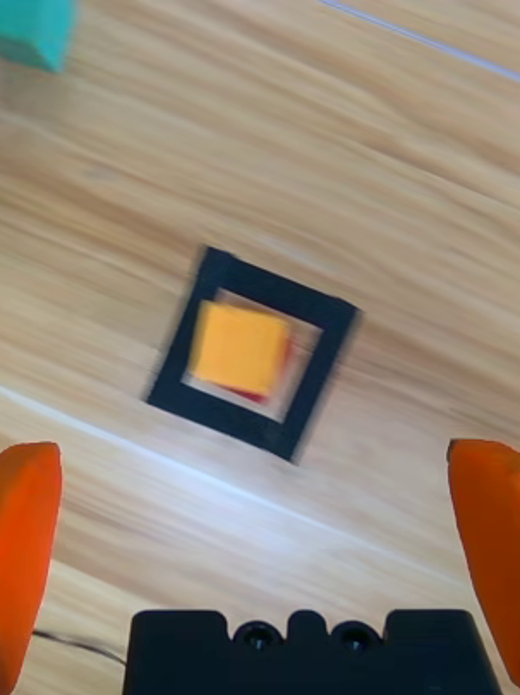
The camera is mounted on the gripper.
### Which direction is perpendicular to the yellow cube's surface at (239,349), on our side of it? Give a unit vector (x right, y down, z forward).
x=-0.02, y=0.01, z=-1.00

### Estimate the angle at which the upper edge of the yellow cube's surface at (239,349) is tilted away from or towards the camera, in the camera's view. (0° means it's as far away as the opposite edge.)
Towards by 1°.

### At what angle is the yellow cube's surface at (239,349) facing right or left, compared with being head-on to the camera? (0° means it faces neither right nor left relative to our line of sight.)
Left by 3°.

